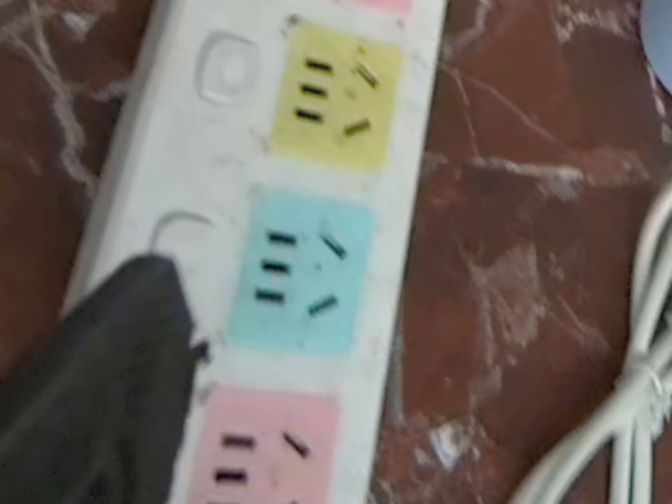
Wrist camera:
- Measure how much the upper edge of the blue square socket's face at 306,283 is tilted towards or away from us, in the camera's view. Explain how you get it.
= Normal (right, down, forward): [0.38, -0.04, -0.93]
Result: 1 deg away
